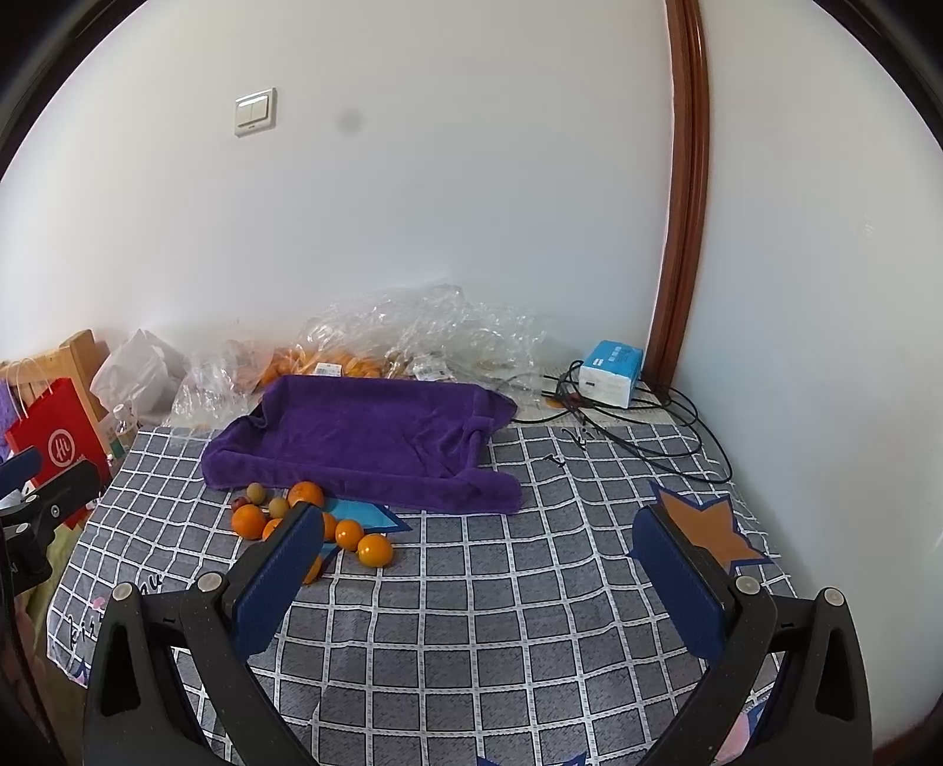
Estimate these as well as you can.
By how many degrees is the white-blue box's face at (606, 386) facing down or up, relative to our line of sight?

down by 21°

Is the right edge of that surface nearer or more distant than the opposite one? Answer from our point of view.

nearer

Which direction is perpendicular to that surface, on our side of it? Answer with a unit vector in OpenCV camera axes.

[-0.54, 0.34, -0.77]

